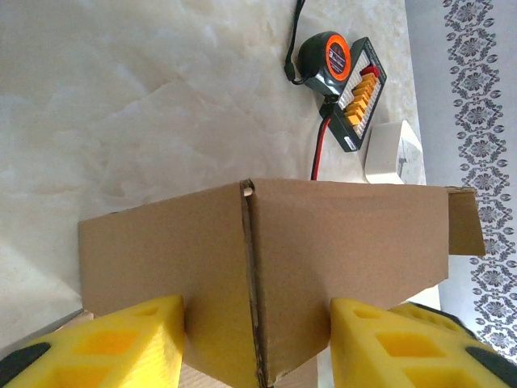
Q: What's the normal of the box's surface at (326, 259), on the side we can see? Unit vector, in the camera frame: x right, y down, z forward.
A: (0.69, -0.06, -0.72)
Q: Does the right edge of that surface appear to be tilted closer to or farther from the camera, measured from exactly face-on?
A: farther from the camera
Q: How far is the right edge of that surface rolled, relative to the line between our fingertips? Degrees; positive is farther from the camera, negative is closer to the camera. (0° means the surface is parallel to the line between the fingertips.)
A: 43
